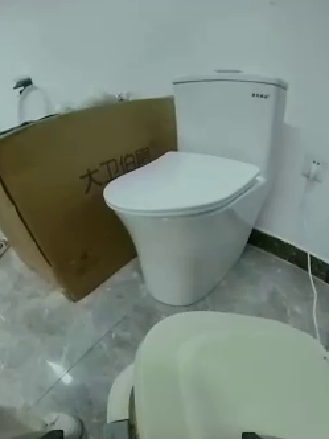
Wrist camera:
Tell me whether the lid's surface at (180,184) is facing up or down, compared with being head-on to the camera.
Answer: up
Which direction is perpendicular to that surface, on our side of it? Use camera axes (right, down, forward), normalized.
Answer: [-0.08, -0.86, -0.50]
